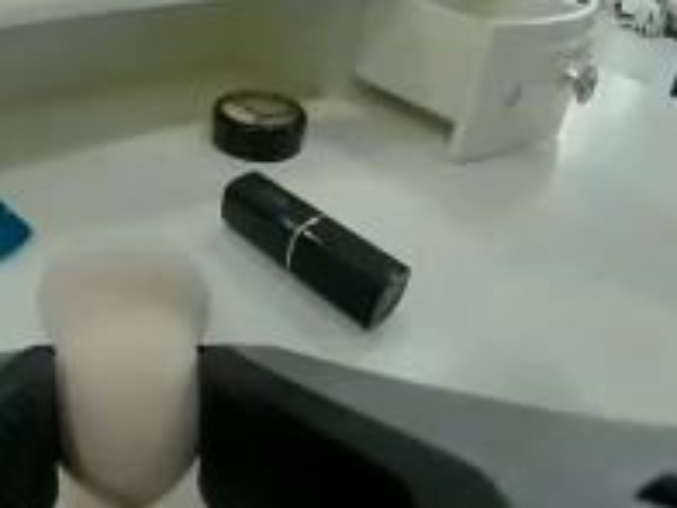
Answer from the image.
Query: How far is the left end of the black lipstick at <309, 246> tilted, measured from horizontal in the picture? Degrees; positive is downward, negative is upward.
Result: -35
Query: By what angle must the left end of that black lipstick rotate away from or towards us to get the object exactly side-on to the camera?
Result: Turn it towards us by 24°
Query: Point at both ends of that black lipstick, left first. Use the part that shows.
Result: <225, 188> and <397, 306>
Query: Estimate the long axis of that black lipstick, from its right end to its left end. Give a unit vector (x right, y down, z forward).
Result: x=-0.78, y=-0.52, z=0.35
